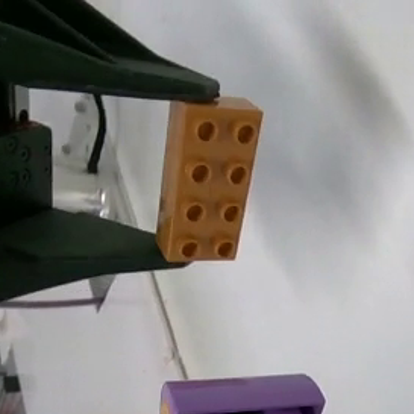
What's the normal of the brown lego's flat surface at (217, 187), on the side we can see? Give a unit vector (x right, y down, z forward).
x=0.28, y=0.37, z=-0.89
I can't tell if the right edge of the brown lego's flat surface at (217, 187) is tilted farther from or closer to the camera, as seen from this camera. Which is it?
Farther
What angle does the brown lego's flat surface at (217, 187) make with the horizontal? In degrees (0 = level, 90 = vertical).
80°
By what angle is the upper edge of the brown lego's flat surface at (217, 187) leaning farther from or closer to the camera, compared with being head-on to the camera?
21° closer
